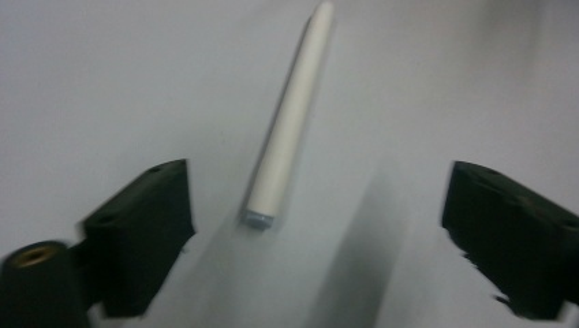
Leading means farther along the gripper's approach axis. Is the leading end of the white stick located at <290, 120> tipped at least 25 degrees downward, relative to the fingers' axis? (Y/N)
N
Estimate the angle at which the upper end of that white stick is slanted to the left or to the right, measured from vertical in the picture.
to the right by 17 degrees
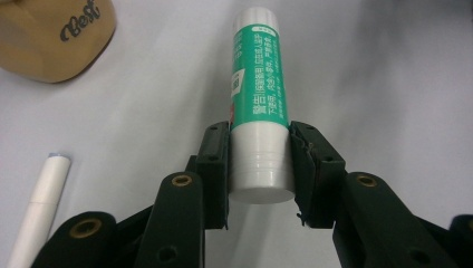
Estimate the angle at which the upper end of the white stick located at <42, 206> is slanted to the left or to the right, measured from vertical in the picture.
to the right by 19 degrees
